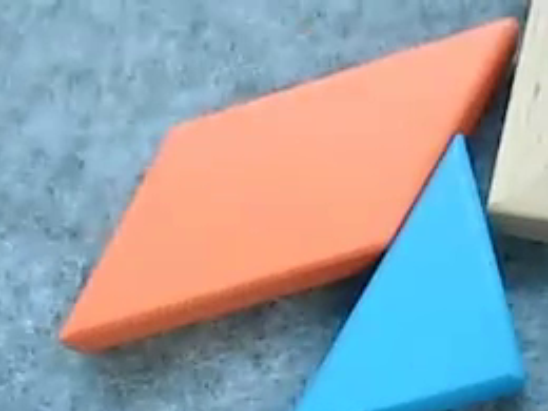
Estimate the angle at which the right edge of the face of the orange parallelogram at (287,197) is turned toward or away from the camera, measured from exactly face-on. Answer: toward the camera by 16°
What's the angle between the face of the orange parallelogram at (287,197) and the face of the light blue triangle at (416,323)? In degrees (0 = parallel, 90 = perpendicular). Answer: 1°
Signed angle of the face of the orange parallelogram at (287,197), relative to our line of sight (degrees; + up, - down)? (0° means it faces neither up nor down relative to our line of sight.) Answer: 22
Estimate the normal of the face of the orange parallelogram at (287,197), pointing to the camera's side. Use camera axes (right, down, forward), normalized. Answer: [-0.27, -0.36, -0.89]
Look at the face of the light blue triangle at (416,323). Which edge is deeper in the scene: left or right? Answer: the left edge
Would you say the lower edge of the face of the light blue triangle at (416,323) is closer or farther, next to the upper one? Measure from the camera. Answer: closer
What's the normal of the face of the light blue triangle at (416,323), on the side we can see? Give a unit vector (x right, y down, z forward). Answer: [-0.28, -0.36, -0.89]
